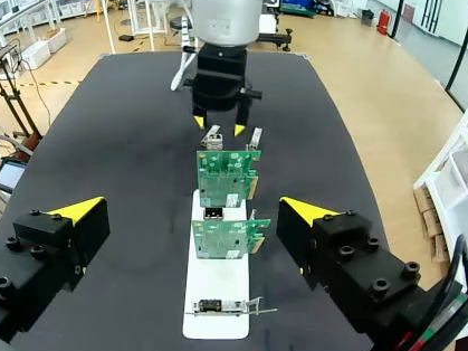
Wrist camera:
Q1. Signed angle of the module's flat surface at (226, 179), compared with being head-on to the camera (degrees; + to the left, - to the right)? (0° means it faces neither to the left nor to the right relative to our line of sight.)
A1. -2

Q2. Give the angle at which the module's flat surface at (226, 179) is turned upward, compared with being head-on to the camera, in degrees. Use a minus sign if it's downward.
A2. -56

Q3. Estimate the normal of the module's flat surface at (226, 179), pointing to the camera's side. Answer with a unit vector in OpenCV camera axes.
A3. [0.04, 0.82, -0.57]

